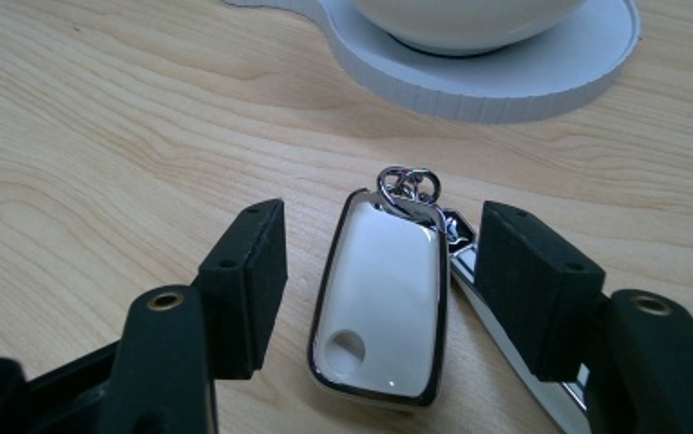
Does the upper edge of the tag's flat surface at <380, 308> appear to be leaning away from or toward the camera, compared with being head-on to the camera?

away

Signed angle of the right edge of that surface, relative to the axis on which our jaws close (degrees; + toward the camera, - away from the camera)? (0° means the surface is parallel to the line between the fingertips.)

3

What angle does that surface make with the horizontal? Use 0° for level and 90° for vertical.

3°

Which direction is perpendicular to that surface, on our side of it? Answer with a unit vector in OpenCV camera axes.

[-0.05, -0.50, -0.86]

